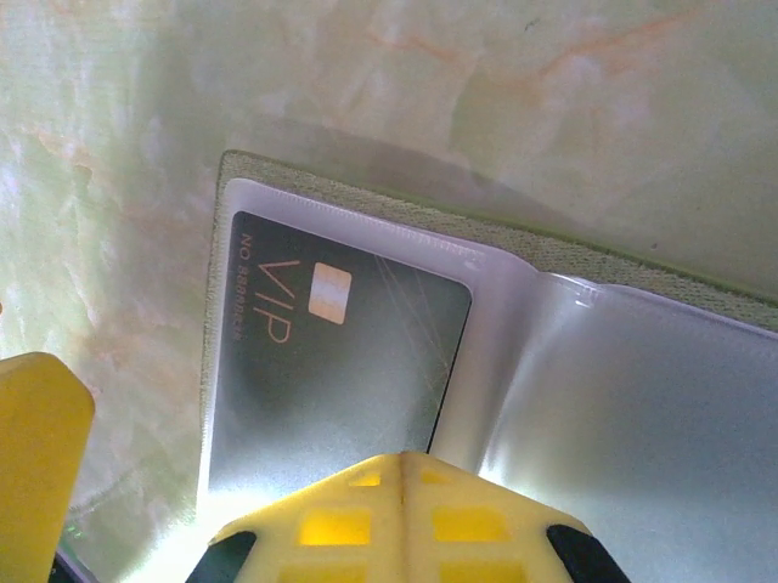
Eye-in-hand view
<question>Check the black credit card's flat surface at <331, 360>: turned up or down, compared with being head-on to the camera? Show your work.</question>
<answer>Normal (right, down, forward): [-0.44, 0.20, -0.87]
Result: down</answer>
